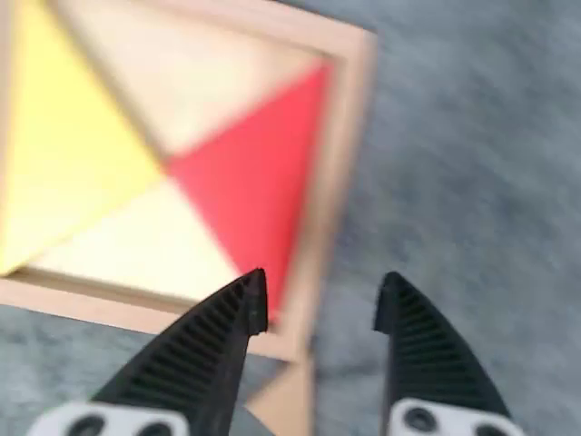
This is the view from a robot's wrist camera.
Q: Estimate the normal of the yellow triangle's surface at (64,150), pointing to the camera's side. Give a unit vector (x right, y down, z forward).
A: [0.06, 0.18, -0.98]
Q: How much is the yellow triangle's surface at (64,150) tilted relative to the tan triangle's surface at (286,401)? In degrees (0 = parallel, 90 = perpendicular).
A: 1 deg
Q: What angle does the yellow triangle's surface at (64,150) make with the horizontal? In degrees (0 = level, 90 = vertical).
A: 0 deg
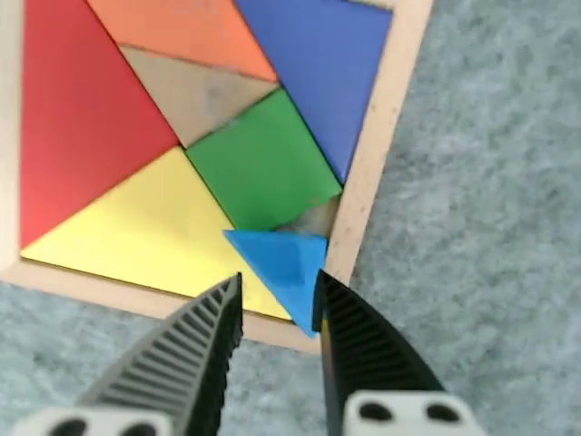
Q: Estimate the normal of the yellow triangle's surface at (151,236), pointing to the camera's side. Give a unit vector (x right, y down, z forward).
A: [-0.04, 0.33, -0.94]
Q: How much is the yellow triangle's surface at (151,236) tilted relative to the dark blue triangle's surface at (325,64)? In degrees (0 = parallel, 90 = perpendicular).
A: 4 deg
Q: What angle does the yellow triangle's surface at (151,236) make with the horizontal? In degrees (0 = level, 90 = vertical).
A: 0 deg
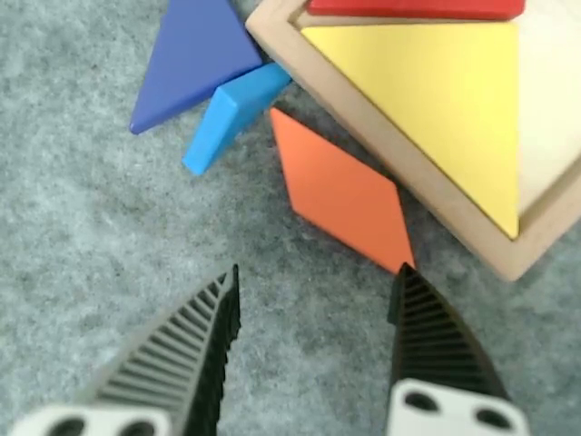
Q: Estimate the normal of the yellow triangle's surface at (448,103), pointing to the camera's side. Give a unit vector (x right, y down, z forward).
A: [0.02, -0.07, -1.00]
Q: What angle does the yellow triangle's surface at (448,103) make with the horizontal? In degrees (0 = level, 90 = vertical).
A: 8 deg
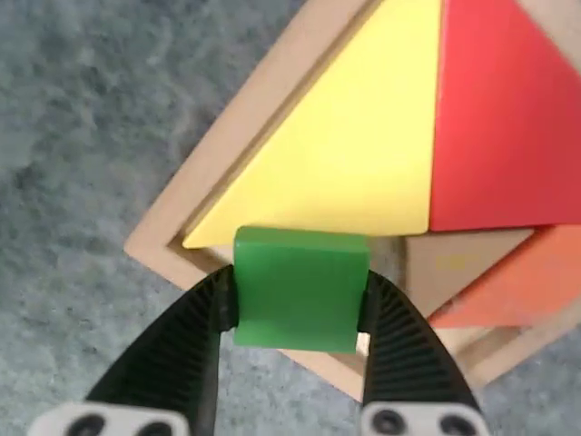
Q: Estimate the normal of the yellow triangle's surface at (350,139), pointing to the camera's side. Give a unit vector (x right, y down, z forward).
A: [-0.05, 0.44, -0.90]
